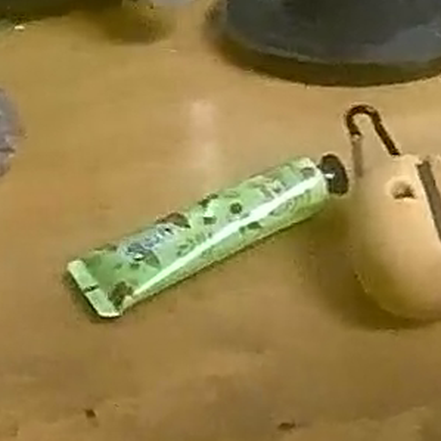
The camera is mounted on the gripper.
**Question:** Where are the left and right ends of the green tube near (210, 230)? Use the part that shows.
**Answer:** (80, 300) and (344, 166)

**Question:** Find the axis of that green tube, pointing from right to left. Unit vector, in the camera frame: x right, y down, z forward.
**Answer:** (-0.88, 0.43, -0.22)

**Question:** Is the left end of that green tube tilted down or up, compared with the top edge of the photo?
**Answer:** down

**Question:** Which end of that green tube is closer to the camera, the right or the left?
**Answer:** left

